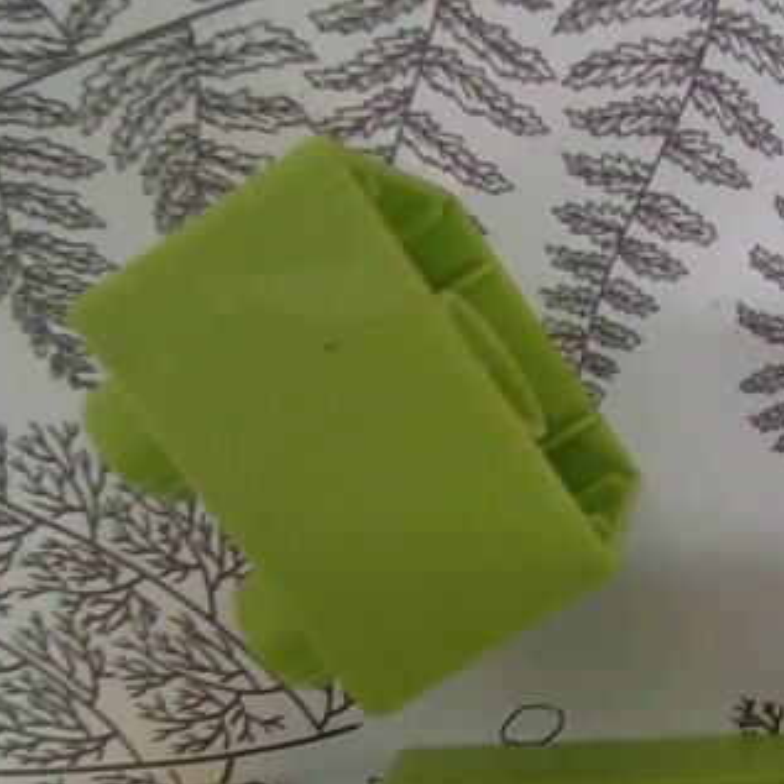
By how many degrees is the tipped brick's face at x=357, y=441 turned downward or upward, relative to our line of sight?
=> 8° downward
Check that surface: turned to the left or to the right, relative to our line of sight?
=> to the left
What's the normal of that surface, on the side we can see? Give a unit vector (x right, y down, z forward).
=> [-0.30, 0.09, -0.95]
